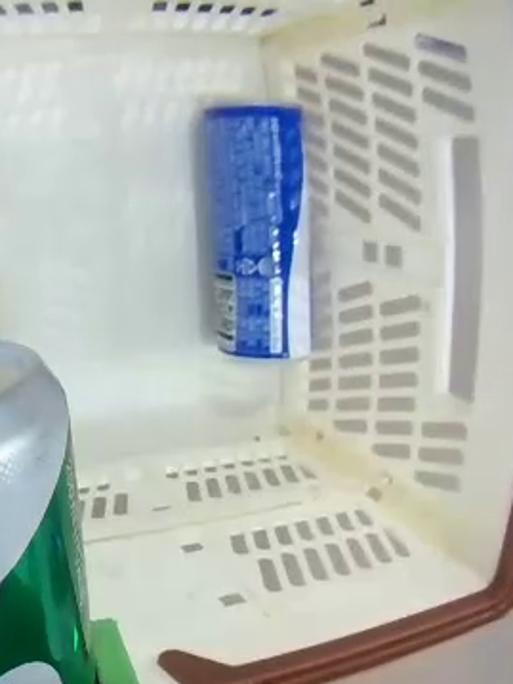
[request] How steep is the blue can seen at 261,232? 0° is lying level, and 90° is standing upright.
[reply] 0 degrees
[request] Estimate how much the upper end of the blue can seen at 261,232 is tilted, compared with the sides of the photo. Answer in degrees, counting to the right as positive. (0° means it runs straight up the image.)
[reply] -5
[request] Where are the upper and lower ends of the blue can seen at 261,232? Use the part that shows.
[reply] 247,106 and 268,358
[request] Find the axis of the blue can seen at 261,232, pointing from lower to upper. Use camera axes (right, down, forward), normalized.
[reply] (-0.02, -0.97, -0.24)
